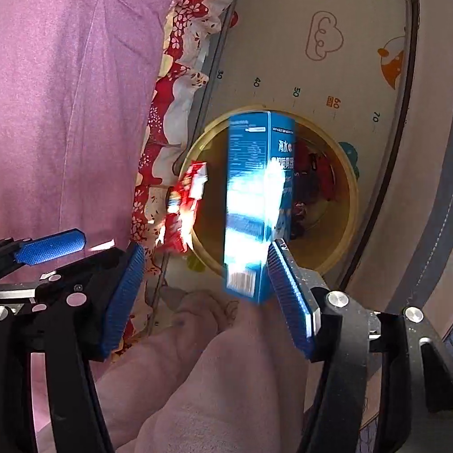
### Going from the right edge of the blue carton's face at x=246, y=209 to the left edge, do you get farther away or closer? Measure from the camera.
Farther away

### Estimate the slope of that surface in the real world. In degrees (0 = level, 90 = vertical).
15 degrees

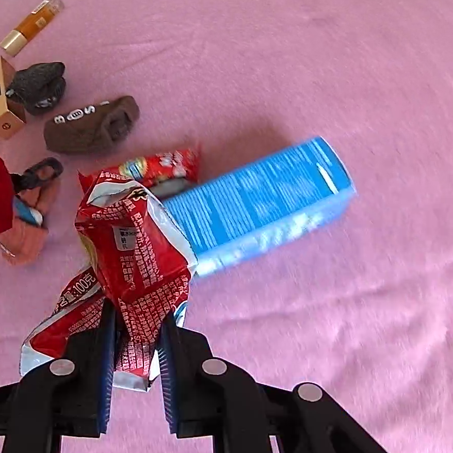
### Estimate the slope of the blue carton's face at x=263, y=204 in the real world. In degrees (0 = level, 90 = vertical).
2 degrees

